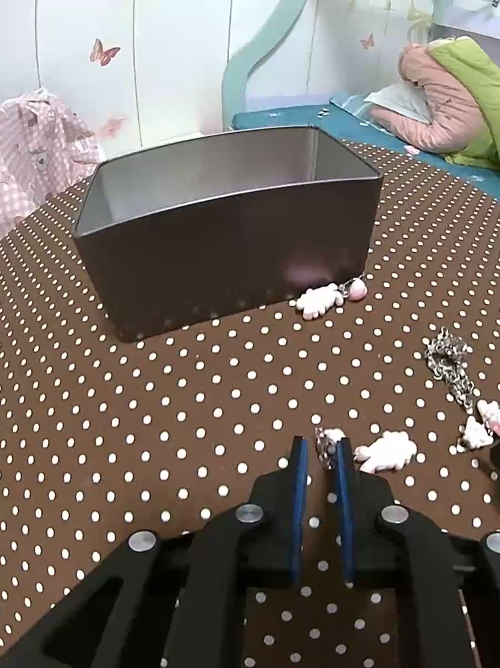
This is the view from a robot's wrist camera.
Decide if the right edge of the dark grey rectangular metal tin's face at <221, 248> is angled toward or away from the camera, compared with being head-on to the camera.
Away.
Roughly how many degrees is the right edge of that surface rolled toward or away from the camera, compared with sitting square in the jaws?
Away by 22 degrees.
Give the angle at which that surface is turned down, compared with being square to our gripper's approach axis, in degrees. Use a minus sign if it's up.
41
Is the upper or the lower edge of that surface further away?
Lower.
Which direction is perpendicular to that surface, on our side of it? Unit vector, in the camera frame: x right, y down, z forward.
(0.26, 0.73, -0.64)
